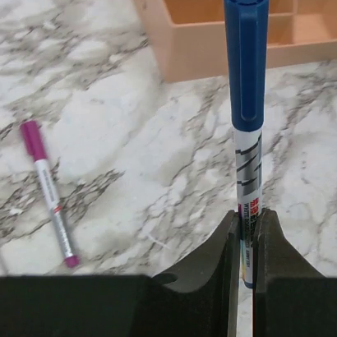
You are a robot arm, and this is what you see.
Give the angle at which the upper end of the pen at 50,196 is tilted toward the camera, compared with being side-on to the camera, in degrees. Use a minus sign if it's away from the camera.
-19
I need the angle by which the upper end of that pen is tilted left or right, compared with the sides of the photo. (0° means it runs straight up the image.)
Left by 17 degrees.
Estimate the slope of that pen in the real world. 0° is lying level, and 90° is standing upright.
2 degrees.
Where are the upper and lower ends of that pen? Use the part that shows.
27,121 and 73,267
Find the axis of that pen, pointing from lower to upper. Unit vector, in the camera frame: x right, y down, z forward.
(-0.33, -0.89, 0.30)
